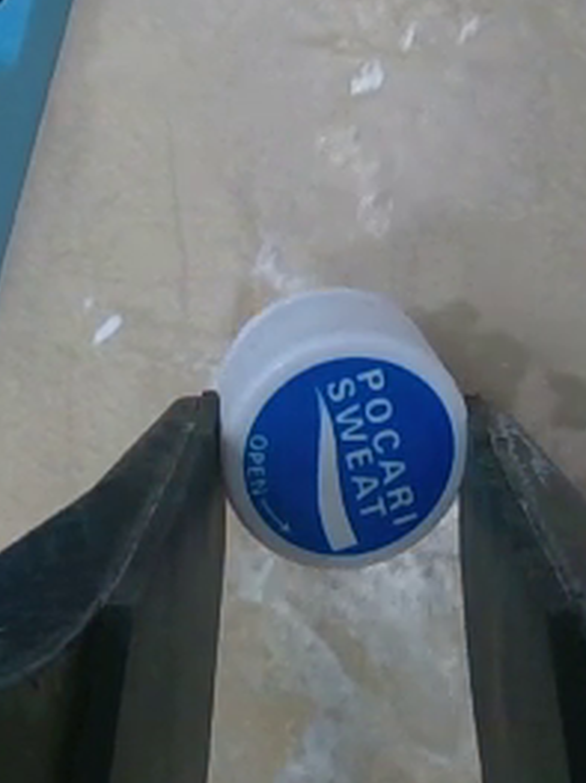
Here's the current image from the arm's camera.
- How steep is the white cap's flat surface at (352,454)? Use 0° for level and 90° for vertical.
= 28 degrees
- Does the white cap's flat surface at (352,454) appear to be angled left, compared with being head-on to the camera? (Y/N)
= N
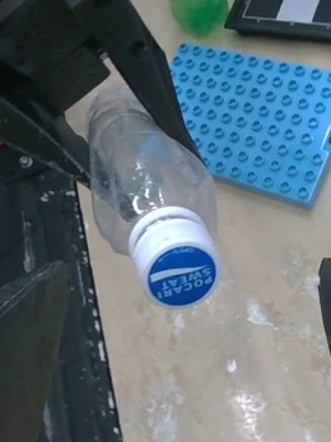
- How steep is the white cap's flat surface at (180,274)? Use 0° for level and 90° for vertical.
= 52 degrees
